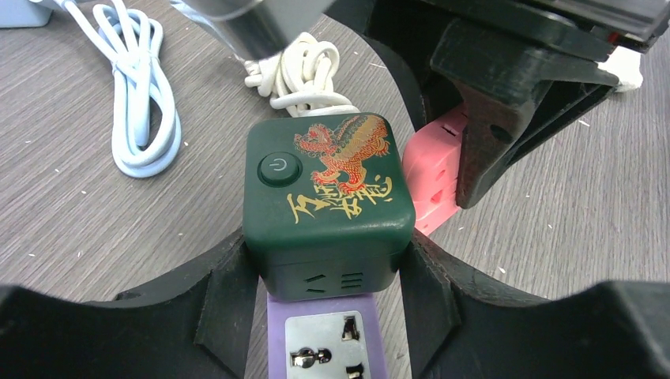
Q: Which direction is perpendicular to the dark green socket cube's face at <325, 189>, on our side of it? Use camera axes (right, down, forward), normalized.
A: [-0.03, -0.54, -0.84]
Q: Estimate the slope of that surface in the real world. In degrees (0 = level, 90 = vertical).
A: 5°
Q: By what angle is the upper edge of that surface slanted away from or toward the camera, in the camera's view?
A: 33° away
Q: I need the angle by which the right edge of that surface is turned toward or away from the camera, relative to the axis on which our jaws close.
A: 2° toward
